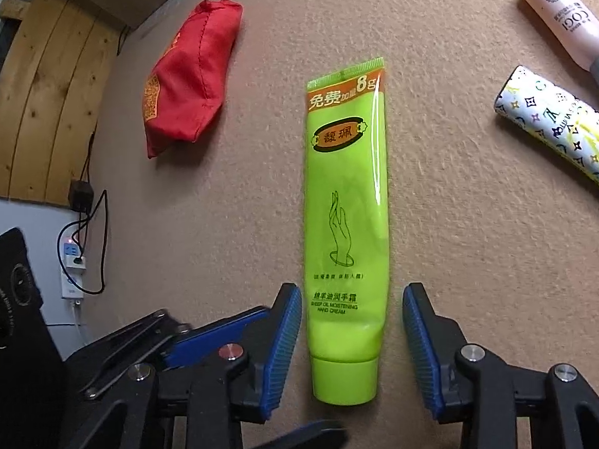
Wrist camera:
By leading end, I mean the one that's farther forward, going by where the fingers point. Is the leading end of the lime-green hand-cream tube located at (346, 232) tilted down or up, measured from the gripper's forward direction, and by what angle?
Up by 64 degrees
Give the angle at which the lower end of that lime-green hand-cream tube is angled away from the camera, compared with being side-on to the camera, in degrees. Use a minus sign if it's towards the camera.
-9
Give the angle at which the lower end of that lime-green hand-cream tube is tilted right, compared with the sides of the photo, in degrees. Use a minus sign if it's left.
0
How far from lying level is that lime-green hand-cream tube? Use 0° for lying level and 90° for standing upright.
4 degrees
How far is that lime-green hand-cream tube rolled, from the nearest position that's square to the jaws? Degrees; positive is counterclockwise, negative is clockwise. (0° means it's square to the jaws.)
0
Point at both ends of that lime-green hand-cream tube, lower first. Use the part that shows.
(346, 406) and (348, 56)
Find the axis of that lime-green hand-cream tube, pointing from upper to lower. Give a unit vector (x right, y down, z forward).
(-0.03, 0.99, -0.14)
